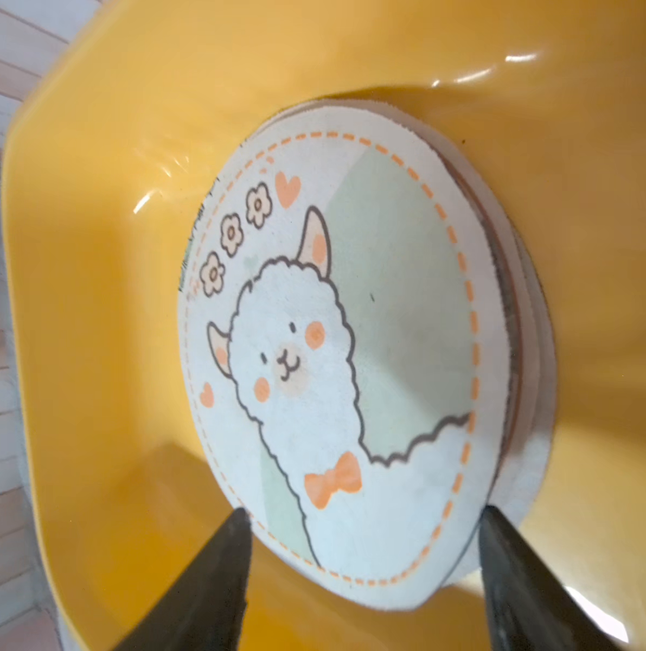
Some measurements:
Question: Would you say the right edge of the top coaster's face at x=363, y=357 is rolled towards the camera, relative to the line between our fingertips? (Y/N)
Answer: Y

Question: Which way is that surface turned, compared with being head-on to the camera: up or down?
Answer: down

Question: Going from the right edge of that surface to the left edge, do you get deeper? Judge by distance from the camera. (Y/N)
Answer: Y

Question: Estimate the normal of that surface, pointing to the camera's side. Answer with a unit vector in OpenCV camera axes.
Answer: x=-0.69, y=0.08, z=-0.71

